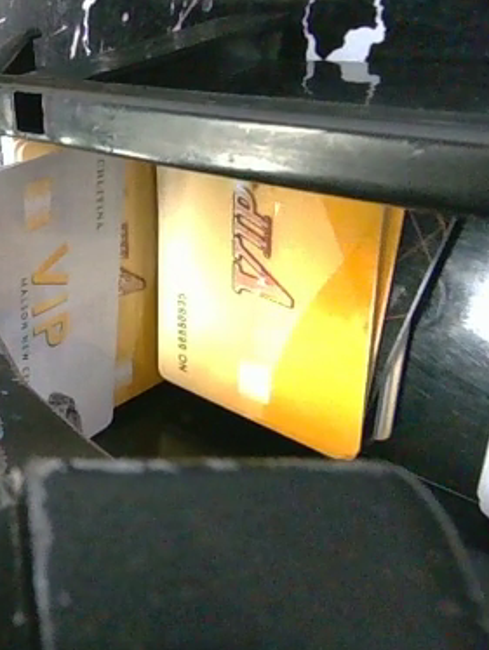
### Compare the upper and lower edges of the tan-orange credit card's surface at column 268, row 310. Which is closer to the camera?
Upper

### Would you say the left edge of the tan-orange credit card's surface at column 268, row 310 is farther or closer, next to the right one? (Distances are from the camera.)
Farther

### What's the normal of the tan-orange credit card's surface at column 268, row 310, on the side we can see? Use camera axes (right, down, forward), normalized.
[-0.51, 0.45, -0.73]

